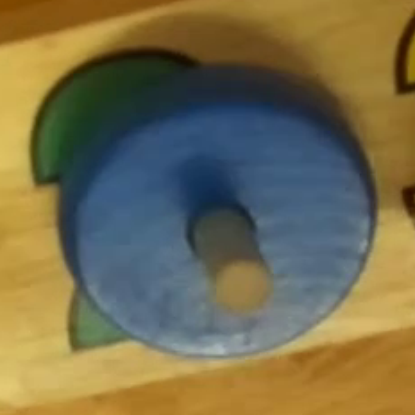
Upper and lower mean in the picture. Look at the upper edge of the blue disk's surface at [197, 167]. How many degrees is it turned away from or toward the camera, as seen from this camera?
28 degrees toward the camera
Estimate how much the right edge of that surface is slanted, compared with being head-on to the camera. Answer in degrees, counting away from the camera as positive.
13
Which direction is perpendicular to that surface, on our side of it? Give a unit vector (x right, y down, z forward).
(0.20, 0.48, -0.85)
